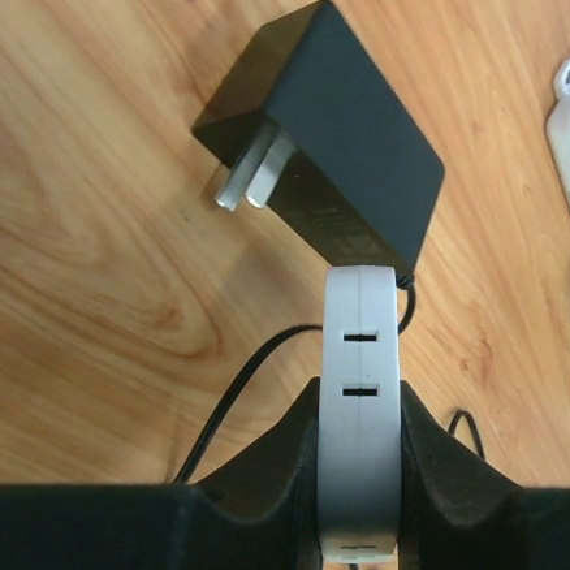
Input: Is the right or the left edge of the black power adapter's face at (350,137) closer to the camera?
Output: the left edge
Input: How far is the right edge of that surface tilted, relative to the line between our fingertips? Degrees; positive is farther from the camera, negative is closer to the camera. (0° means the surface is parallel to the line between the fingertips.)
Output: 48
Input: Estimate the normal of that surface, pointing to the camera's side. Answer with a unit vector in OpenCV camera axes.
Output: x=0.64, y=-0.01, z=-0.77
